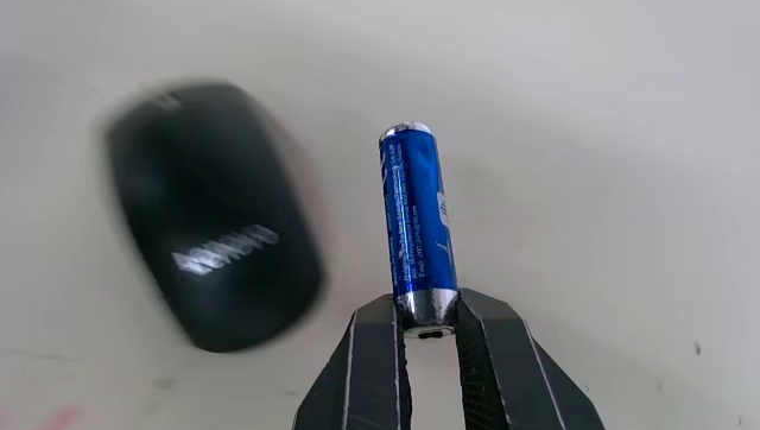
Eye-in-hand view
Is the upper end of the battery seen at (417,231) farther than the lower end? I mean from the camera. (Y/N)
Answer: Y
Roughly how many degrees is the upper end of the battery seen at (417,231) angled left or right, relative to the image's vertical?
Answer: 6° left
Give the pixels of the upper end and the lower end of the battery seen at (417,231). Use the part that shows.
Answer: (405,122) and (429,337)
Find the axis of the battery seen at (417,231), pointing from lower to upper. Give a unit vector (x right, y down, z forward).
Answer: (-0.08, -0.90, 0.44)
